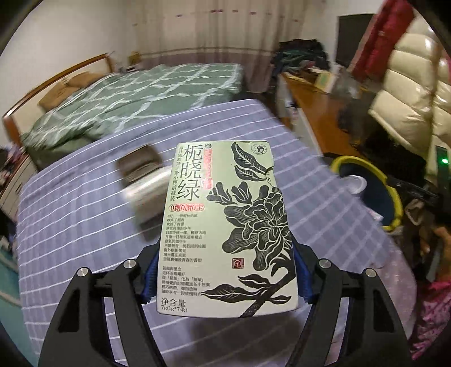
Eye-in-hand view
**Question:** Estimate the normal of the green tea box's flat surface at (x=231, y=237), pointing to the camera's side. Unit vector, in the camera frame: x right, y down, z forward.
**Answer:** (-0.03, -0.54, -0.84)

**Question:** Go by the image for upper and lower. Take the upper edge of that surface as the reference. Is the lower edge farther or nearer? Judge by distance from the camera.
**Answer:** nearer

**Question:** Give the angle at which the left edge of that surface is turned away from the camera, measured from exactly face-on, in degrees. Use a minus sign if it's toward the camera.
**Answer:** 0

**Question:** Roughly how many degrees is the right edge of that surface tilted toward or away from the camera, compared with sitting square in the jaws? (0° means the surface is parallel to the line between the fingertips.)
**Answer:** toward the camera by 3 deg

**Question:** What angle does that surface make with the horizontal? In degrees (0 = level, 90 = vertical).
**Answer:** 9 deg

